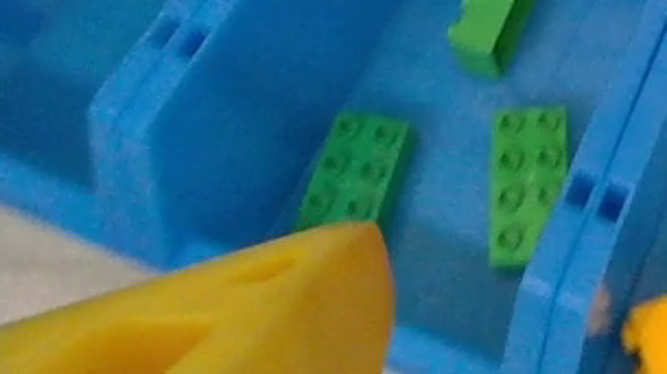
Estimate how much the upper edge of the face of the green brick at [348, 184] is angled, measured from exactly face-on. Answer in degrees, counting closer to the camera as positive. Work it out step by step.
Normal (right, down, forward): x=-0.25, y=-0.25, z=-0.93
Result: -15
